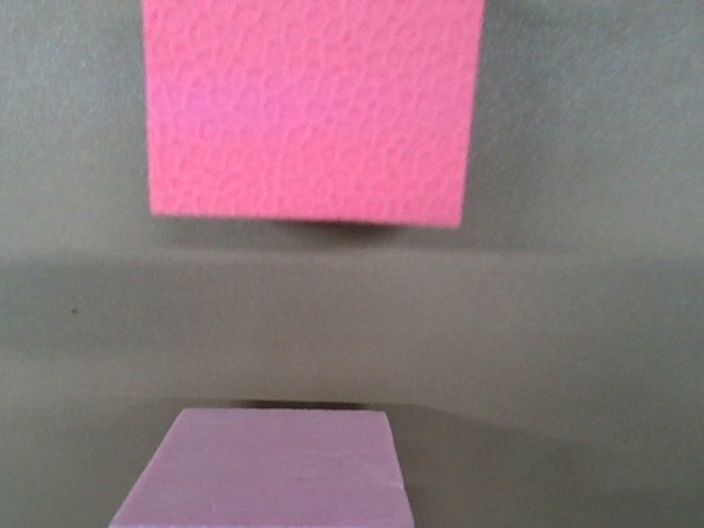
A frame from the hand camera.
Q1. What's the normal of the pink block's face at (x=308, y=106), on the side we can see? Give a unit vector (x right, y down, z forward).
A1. (-0.01, 0.16, -0.99)

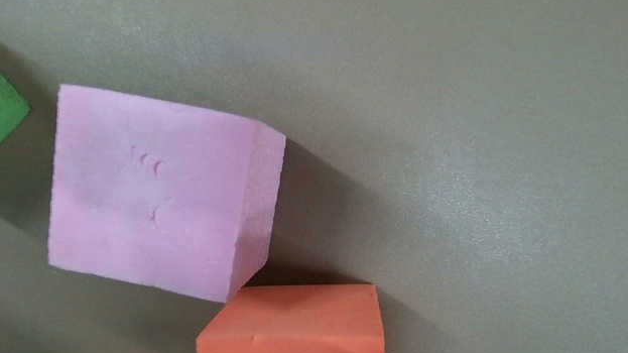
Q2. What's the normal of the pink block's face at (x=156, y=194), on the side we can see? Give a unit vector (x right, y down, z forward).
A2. (-0.10, -0.01, -0.99)

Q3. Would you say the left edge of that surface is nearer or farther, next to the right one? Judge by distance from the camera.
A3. Farther.

